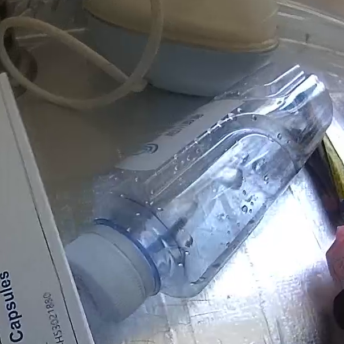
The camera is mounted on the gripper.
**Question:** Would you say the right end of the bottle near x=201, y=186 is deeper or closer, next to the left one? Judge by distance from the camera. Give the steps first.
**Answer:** Ends: right x=314, y=74; left x=82, y=299
Axis, left to right (right, down, forward): [0.61, -0.53, 0.59]
Result: Deeper

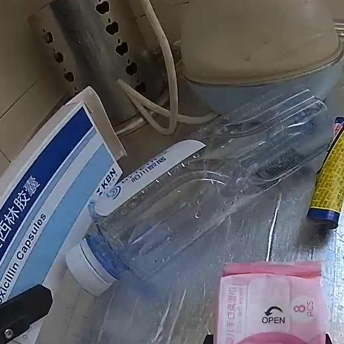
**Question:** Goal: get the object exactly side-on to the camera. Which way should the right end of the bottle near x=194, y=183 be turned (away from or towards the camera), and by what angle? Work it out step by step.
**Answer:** Ends: right x=324, y=104; left x=74, y=276
Axis, left to right (right, down, forward): [0.82, -0.57, 0.01]
Result: Turn it 4° towards the camera

